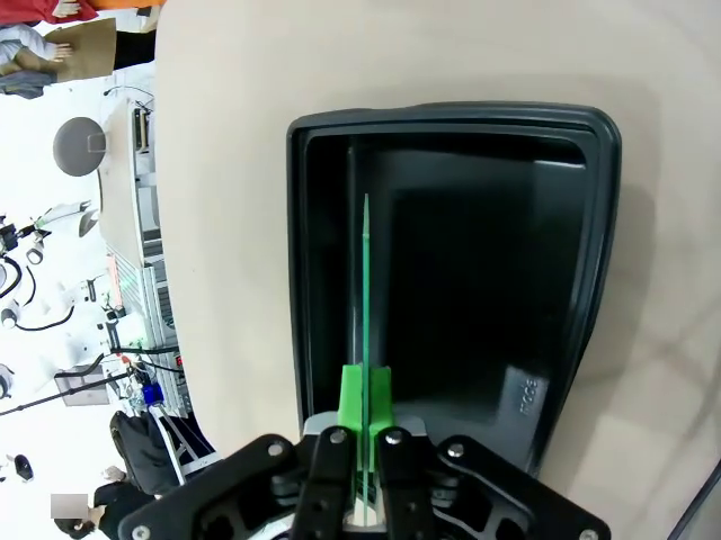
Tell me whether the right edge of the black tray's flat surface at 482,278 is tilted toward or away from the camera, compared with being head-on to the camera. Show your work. Normal (right, down, forward): [-0.73, 0.19, -0.66]
Result: toward the camera
